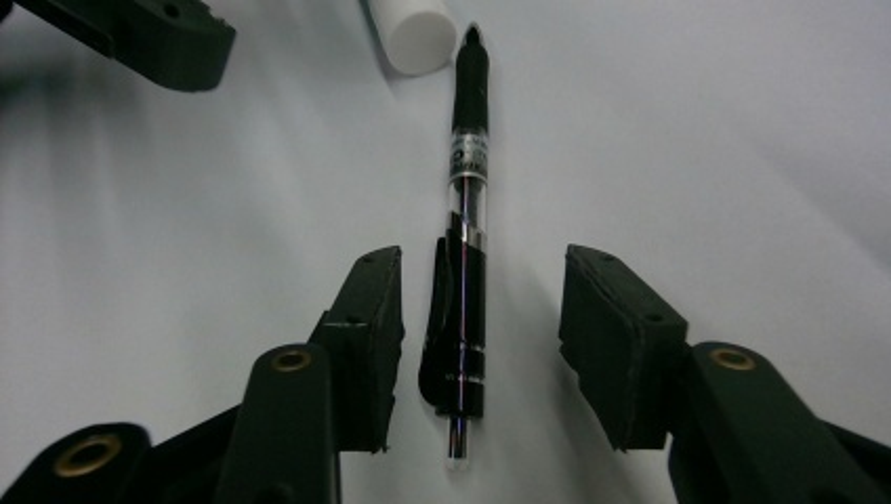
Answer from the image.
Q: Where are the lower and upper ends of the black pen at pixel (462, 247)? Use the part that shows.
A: (448, 467) and (476, 26)
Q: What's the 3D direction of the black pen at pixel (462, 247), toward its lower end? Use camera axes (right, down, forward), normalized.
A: [-0.07, 0.90, -0.44]
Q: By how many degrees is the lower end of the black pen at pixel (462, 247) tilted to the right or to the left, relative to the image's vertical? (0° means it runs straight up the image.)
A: To the left by 4°
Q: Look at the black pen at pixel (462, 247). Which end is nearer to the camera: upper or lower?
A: The lower end
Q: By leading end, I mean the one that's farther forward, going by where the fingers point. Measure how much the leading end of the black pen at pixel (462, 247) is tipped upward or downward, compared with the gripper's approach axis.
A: Upward by 46°
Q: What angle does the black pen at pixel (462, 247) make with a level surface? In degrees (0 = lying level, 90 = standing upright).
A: 1°
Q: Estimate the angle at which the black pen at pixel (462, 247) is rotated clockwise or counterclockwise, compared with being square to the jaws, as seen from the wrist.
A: Clockwise by 6°
